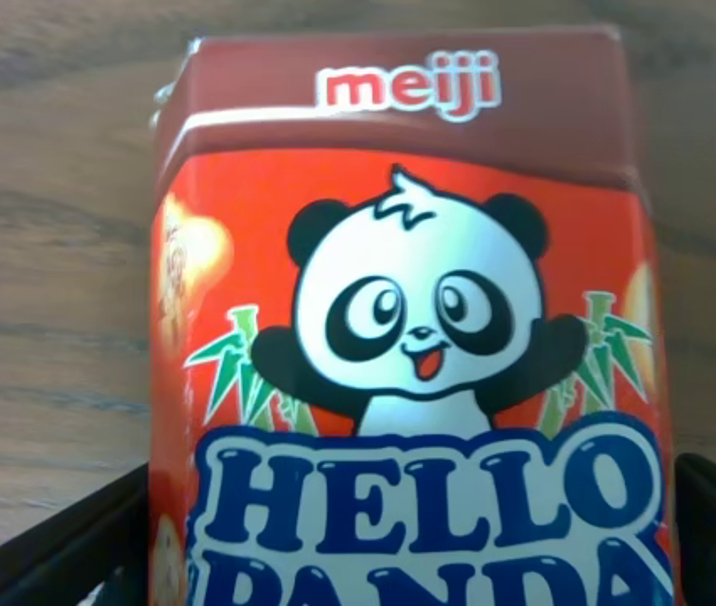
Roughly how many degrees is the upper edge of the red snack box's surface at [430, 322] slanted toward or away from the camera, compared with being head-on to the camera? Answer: away from the camera by 6 degrees
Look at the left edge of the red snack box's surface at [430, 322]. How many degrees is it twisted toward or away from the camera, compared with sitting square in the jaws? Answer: toward the camera by 1 degree
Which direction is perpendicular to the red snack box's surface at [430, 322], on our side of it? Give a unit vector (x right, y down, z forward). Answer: [-0.09, -0.15, -0.98]
